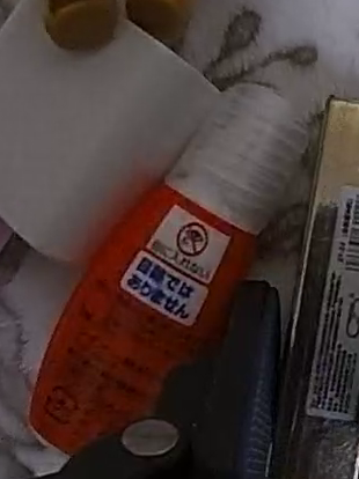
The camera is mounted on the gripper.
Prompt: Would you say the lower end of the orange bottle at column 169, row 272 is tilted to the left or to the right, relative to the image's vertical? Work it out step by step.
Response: Ends: lower column 56, row 448; upper column 285, row 97
Result: to the left

